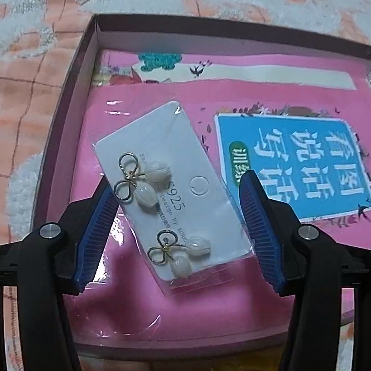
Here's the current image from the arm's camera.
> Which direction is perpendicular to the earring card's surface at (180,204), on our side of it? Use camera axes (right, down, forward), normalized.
x=-0.02, y=0.08, z=-1.00
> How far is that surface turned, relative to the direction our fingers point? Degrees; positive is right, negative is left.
-4
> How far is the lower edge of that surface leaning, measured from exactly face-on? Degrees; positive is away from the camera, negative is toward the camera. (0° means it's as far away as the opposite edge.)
9
